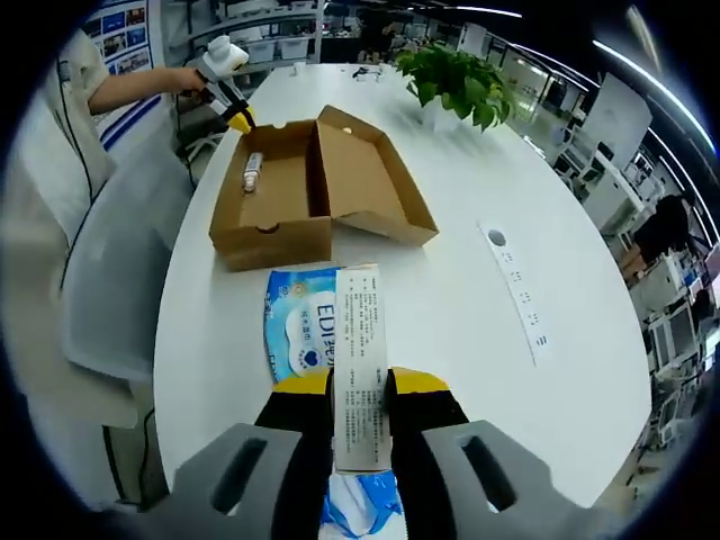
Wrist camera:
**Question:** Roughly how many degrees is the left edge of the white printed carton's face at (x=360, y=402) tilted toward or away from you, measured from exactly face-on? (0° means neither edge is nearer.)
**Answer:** Away from me by 3°.

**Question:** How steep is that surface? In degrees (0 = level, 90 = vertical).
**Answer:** 9°.

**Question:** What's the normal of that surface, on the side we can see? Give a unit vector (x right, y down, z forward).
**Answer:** [-0.06, -0.56, -0.83]

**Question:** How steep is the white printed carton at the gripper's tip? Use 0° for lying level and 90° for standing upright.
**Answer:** 2°.

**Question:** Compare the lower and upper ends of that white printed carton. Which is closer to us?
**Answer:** The lower end.

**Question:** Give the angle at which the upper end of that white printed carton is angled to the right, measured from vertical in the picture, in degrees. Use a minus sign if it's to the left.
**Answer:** -1

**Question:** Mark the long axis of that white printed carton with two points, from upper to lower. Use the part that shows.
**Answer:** (x=358, y=264) and (x=363, y=474)

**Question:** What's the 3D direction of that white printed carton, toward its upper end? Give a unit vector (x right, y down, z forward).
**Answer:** [-0.02, -0.84, 0.54]

